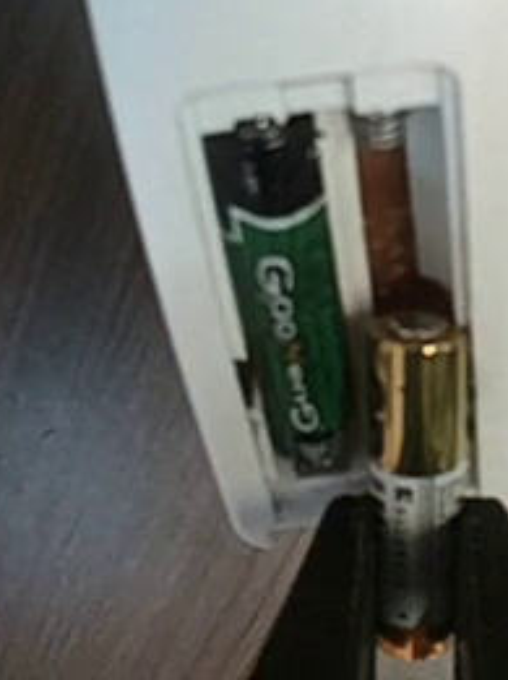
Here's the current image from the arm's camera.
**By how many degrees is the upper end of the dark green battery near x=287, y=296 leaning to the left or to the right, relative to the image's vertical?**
left by 9°

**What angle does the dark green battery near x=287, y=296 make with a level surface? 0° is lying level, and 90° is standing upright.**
23°

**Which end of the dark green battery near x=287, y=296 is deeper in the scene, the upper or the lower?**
lower

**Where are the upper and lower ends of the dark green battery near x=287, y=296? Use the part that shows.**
x=261, y=120 and x=318, y=472

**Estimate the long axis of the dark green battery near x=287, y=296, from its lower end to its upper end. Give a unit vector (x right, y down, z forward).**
(-0.14, -0.76, -0.63)

